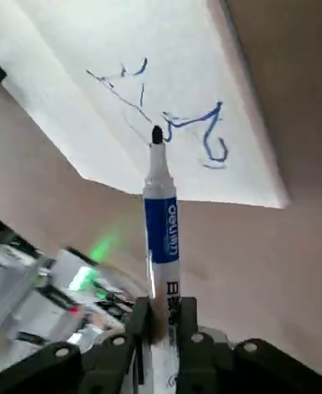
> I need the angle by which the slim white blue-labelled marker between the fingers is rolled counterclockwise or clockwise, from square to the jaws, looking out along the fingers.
CCW by 1 degree
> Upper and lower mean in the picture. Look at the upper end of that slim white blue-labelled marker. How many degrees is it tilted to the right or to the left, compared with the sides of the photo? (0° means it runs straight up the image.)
left by 2 degrees
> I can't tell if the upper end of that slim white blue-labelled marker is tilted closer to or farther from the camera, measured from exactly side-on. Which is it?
closer
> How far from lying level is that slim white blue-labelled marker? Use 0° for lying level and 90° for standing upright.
39 degrees
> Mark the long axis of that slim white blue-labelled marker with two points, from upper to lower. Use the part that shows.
(x=156, y=125) and (x=168, y=392)
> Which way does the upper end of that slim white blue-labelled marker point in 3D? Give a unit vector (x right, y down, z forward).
[-0.04, -0.98, -0.17]
